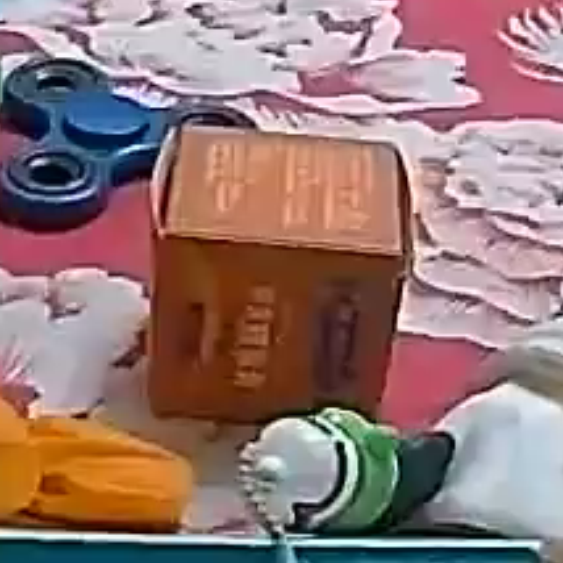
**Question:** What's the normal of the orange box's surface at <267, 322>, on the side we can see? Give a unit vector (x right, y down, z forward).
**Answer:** (-0.04, 0.52, -0.85)

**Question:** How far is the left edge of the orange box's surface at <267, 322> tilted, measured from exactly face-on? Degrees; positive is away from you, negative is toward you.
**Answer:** 3

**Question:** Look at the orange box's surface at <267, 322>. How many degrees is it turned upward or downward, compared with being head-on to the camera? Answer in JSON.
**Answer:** {"direction": "down", "degrees": 33}

